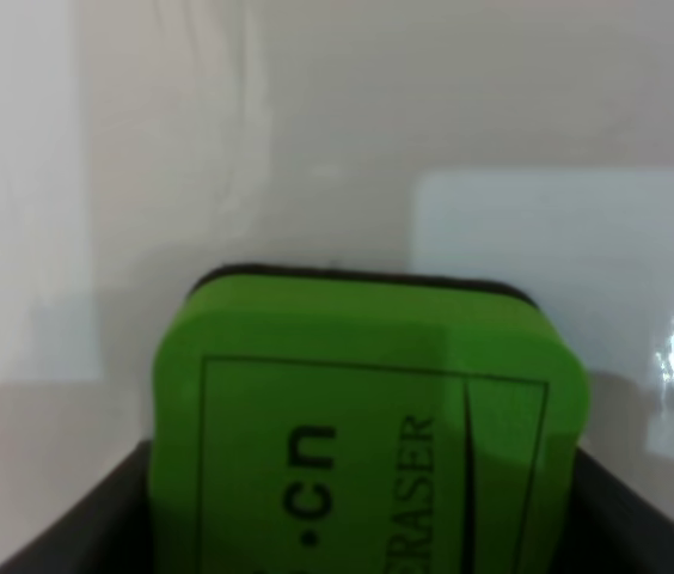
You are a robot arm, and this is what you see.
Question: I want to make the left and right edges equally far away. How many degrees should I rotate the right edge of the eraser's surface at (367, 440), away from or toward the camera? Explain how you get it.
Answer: Normal (right, down, forward): (0.00, 0.32, -0.95)
Result: Turn it toward the camera by 3°

